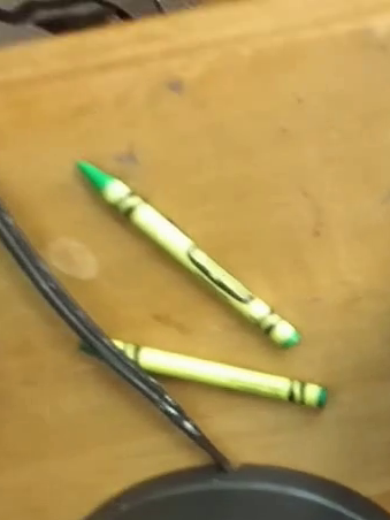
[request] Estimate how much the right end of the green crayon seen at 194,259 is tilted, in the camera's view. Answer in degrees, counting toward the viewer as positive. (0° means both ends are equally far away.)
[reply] 3
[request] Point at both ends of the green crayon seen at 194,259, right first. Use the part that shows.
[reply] 295,345 and 79,161
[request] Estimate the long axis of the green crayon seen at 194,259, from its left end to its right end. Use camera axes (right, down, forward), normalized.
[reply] (0.73, 0.68, -0.04)
